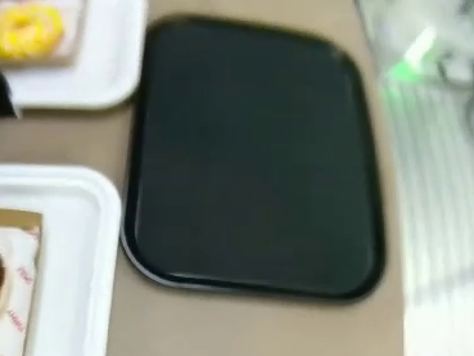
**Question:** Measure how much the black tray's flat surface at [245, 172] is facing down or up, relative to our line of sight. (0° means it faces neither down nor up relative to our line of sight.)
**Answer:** up by 29 deg

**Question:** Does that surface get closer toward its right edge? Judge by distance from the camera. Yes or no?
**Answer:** no

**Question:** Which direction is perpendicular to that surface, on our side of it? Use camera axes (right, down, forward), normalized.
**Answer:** [0.20, -0.47, -0.86]

